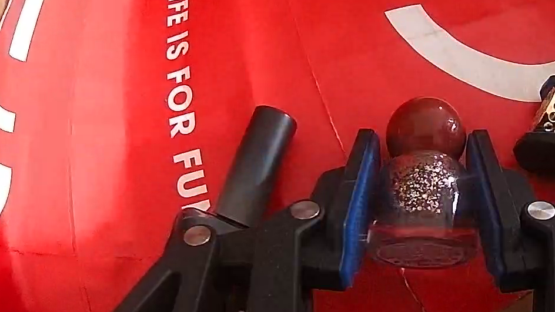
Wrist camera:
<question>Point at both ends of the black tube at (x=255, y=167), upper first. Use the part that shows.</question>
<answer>(x=277, y=108) and (x=235, y=226)</answer>
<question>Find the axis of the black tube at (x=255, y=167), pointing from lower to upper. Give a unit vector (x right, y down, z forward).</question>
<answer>(0.34, -0.89, 0.32)</answer>
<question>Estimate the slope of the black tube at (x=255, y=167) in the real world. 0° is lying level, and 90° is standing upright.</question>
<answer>1°</answer>
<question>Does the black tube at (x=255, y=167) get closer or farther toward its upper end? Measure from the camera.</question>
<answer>Farther</answer>
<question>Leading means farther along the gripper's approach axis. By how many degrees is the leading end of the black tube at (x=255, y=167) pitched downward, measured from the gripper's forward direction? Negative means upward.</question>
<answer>-33</answer>
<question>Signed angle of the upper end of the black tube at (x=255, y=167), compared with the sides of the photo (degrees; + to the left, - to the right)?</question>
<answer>-20</answer>
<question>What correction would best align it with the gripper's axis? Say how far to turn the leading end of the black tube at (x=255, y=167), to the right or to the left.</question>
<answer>Turn it to the left by 10°</answer>
